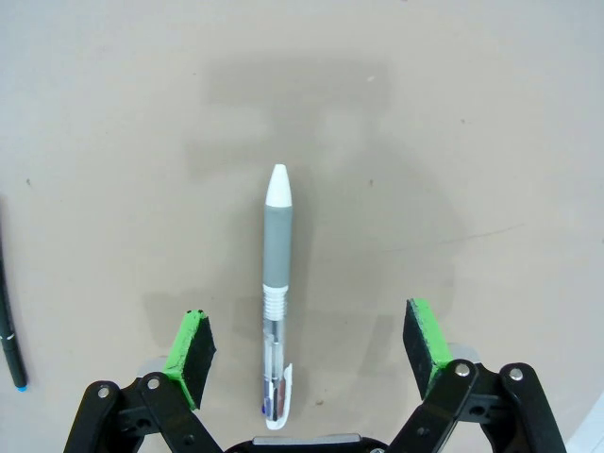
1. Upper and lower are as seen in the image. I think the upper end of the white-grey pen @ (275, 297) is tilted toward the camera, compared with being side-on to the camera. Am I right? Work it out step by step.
Ends: upper (279, 164); lower (274, 430)
Axis, lower to upper (right, down, forward): x=0.05, y=-0.96, z=-0.29
Result: yes
